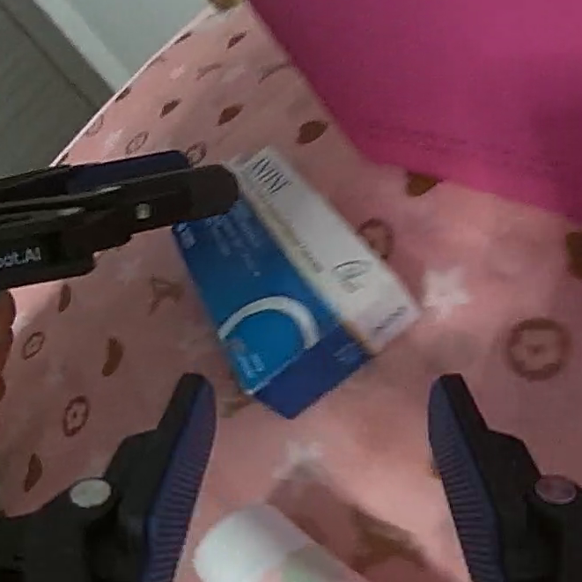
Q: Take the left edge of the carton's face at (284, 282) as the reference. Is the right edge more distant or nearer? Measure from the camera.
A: nearer
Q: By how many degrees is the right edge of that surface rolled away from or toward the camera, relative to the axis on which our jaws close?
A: 26 deg toward
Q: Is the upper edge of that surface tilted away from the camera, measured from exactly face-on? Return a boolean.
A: true
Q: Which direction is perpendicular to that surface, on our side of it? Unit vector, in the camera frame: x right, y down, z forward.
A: (-0.48, -0.54, -0.70)
